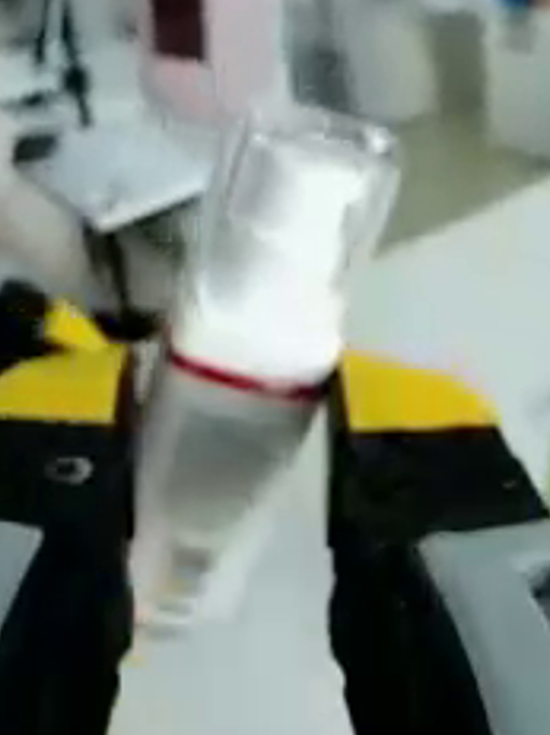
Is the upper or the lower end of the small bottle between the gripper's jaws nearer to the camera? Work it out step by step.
Ends: lower [160, 629]; upper [309, 108]
Axis, upper to lower (right, down, forward): (-0.23, 0.80, 0.56)
Result: the upper end
